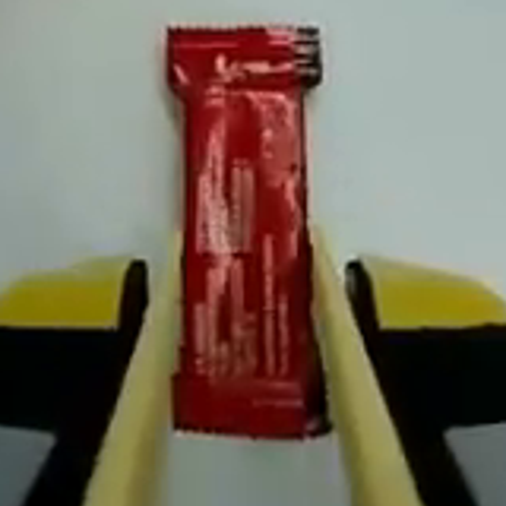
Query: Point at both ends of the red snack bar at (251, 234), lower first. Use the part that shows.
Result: (255, 438) and (247, 26)
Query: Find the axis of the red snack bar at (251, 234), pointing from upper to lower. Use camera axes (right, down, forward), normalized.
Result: (0.02, 0.97, -0.24)
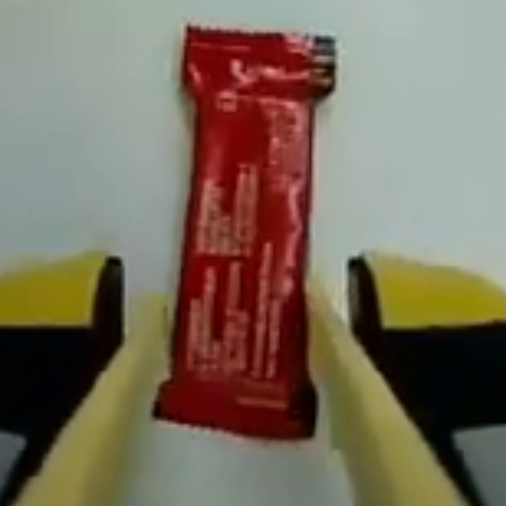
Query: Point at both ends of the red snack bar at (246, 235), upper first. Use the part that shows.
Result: (256, 29) and (235, 438)
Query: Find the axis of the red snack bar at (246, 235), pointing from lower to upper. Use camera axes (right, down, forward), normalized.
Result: (0.05, -0.99, 0.10)
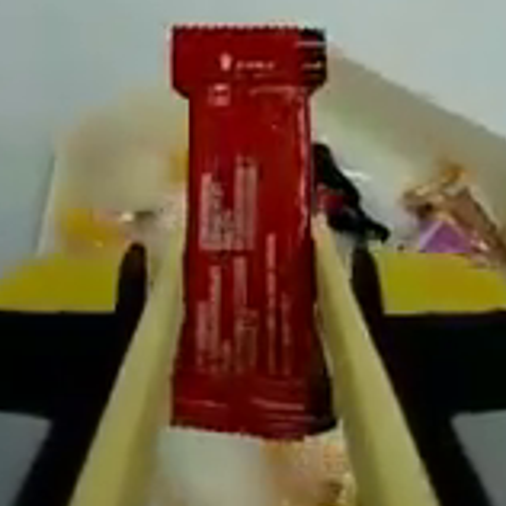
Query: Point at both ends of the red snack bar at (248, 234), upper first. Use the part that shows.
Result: (247, 26) and (250, 438)
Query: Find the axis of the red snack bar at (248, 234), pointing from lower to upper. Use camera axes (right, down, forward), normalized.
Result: (-0.01, -0.93, 0.36)
